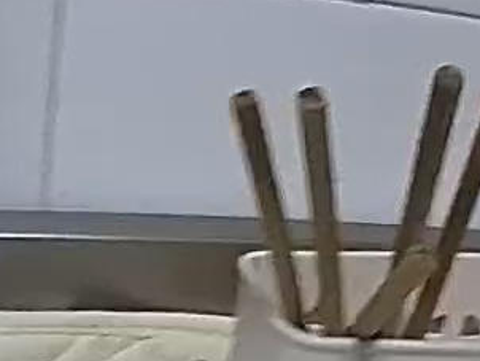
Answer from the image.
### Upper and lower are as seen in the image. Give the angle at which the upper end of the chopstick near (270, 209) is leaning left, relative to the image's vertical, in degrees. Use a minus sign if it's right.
13

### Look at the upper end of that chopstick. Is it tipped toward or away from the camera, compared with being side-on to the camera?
Toward

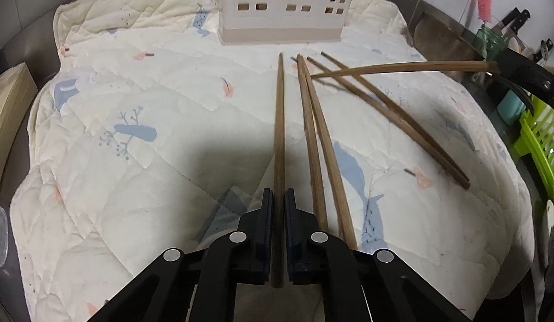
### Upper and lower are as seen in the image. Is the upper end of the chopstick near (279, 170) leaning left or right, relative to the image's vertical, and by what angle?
1° right

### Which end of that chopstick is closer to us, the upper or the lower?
Lower

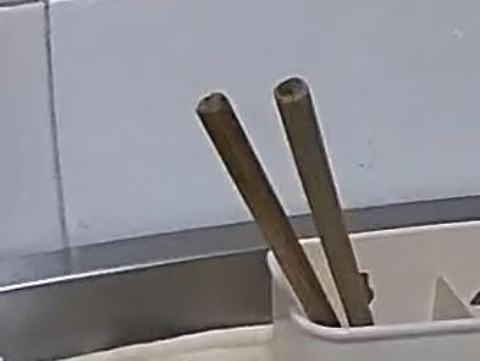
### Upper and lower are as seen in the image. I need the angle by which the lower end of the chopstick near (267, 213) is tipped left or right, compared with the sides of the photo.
27° right

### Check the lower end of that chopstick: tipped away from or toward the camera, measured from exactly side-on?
Away

